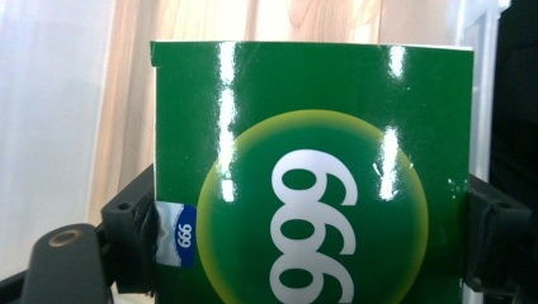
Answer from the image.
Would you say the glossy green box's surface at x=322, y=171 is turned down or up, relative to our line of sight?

Down.

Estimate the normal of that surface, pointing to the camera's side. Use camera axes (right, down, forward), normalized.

x=-0.04, y=0.07, z=-1.00

